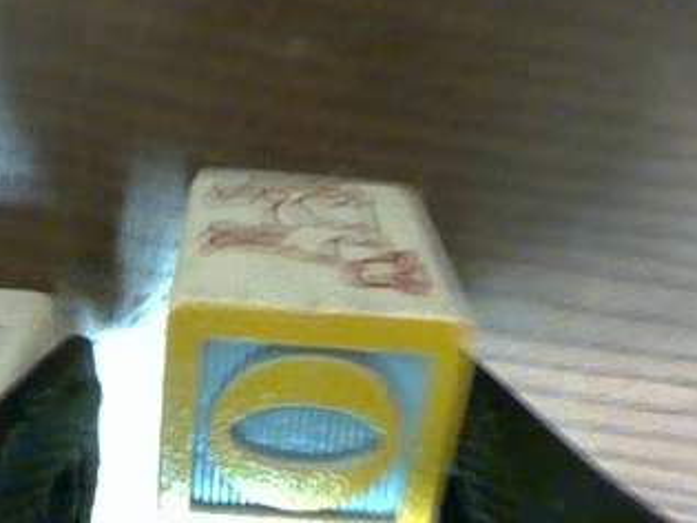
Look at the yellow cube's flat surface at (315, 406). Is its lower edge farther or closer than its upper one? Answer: Farther
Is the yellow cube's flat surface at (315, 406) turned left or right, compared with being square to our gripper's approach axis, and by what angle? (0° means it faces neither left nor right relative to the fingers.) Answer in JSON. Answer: {"direction": "left", "degrees": 1}
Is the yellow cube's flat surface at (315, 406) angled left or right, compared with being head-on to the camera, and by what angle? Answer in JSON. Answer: {"direction": "right", "degrees": 5}
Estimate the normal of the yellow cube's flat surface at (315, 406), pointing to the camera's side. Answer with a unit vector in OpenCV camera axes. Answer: (0.11, 0.42, -0.90)
